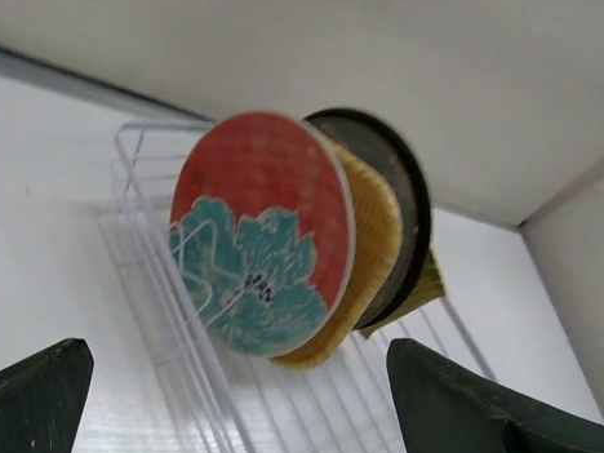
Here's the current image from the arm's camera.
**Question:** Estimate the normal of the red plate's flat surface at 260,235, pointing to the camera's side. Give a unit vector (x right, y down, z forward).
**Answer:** x=-0.58, y=0.00, z=-0.82

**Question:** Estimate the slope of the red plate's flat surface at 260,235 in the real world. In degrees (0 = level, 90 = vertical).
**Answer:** 78°

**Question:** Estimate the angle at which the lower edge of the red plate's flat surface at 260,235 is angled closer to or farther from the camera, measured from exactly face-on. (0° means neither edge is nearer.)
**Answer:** 1° farther from the camera

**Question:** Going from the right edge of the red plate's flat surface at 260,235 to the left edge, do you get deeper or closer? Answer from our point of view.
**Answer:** deeper

